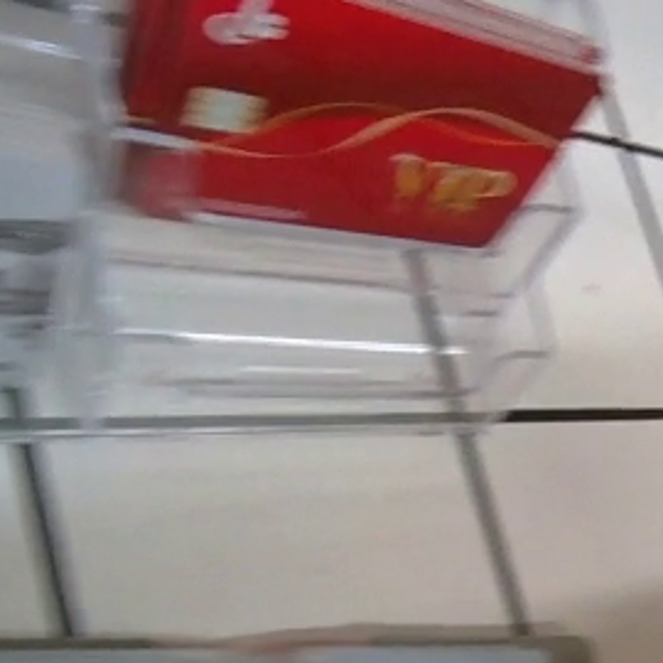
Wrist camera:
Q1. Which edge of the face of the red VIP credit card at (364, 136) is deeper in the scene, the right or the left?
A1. right

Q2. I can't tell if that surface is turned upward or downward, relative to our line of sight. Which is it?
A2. down

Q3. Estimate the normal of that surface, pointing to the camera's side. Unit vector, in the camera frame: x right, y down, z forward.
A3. [0.30, 0.74, -0.61]

